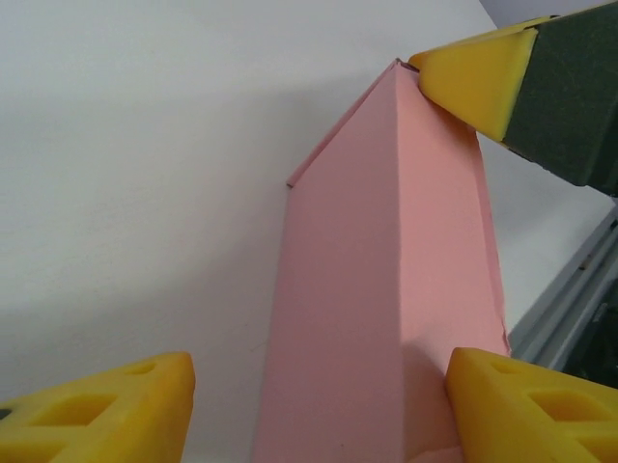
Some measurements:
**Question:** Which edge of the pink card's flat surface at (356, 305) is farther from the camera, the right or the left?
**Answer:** left

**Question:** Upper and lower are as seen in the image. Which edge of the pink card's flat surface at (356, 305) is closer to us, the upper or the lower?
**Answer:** lower

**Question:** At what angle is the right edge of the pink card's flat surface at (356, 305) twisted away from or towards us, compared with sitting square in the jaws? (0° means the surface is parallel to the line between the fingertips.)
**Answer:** towards by 59 degrees

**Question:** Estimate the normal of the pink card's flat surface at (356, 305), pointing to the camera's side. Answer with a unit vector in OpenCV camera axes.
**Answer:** [-0.86, -0.32, -0.39]

